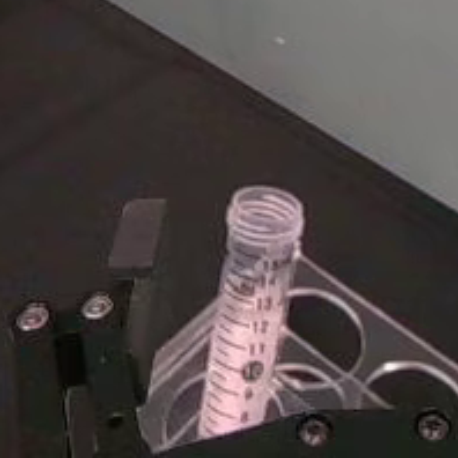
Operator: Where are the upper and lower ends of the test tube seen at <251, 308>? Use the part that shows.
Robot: <271, 188> and <228, 441>
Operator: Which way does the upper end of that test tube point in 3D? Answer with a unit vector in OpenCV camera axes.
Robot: [0.14, -0.89, -0.43]
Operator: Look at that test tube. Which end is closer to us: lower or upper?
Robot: the upper end
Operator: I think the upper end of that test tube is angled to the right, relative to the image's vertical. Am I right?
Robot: yes
